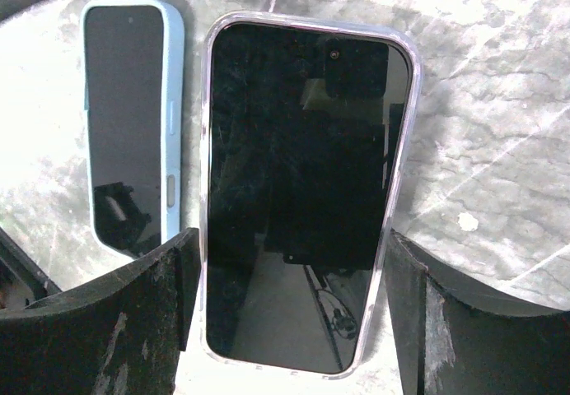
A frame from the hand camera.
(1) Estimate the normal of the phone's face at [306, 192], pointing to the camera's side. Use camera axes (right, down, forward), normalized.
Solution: [-0.16, 0.33, -0.93]
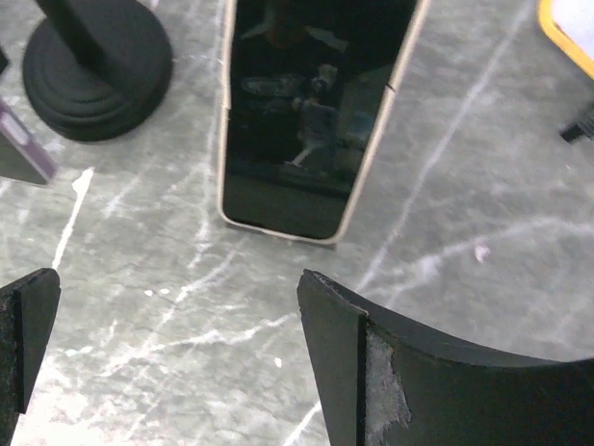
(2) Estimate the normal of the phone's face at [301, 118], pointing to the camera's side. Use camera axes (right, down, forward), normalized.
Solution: [-0.13, 0.69, -0.72]
